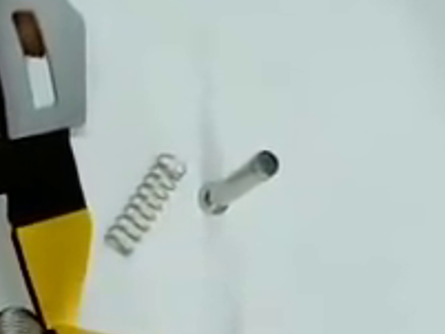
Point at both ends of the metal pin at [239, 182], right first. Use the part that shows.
[276, 157] and [202, 206]
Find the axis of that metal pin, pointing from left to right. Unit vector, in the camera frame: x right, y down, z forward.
x=0.41, y=-0.30, z=-0.86
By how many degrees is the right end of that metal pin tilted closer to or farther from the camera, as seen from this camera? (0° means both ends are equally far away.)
59 degrees closer to the camera
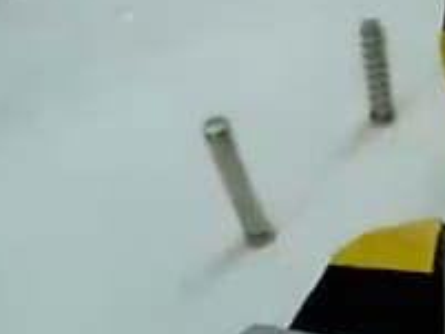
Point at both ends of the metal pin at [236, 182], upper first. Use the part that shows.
[212, 118] and [264, 245]
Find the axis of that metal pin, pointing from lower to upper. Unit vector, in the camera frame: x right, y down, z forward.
x=-0.29, y=-0.77, z=-0.57
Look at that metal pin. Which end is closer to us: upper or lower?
the upper end
